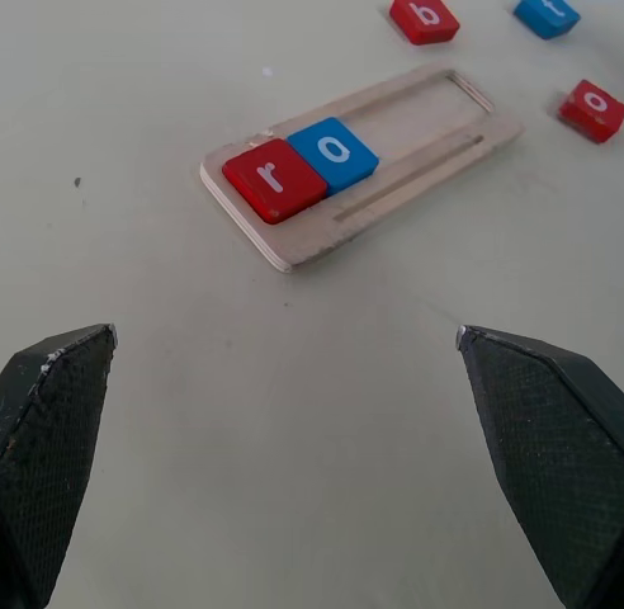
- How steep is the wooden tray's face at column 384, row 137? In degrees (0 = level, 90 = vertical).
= 1°.
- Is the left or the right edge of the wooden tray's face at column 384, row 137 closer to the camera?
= Left.
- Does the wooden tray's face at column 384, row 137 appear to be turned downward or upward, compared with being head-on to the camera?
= Up.
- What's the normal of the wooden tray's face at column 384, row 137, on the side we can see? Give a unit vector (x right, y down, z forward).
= [0.35, -0.46, -0.82]
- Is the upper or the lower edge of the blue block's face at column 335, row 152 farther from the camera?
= Upper.
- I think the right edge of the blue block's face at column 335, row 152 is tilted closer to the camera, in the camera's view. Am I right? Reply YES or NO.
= NO
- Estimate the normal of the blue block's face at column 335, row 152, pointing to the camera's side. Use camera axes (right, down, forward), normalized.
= [0.31, -0.47, -0.83]
